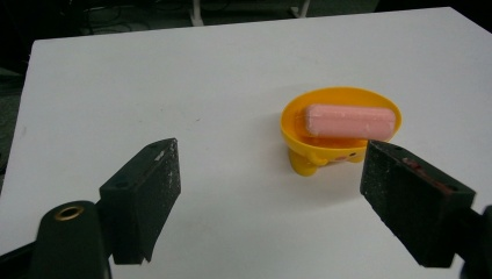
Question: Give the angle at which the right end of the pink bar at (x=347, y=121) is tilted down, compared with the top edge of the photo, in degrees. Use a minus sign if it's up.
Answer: 5

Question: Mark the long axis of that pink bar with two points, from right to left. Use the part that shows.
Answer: (x=395, y=126) and (x=304, y=117)

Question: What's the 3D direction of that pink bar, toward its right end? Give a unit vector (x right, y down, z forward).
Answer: x=1.00, y=0.09, z=0.03

